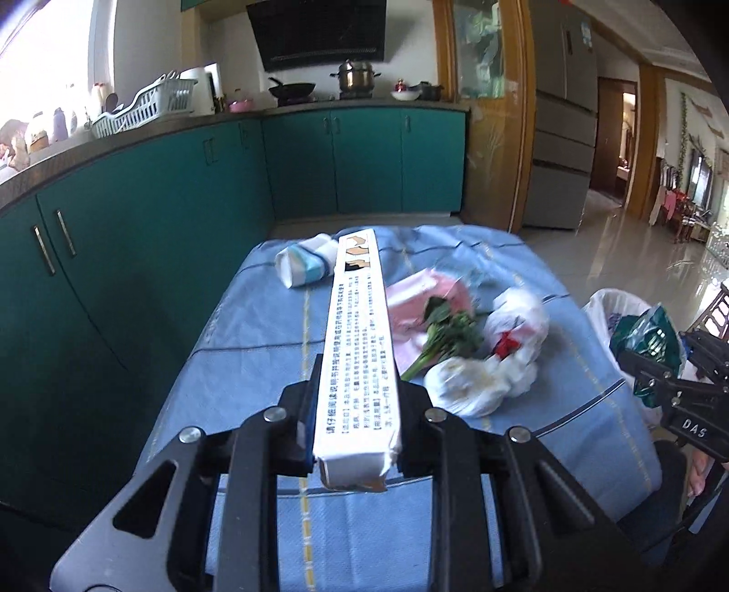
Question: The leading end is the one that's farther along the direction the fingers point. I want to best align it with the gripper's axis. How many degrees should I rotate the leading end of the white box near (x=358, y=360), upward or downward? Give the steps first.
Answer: Ends: upper (x=360, y=229); lower (x=355, y=490)
Axis, lower to upper (right, down, forward): x=0.00, y=-0.58, z=0.82
Fingers: x=-0.05, y=-0.28, z=0.96
Result: turn it downward by 19 deg

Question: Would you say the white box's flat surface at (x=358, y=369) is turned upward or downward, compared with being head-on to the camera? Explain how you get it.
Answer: Normal (right, down, forward): x=-0.09, y=-0.81, z=-0.58
Result: upward

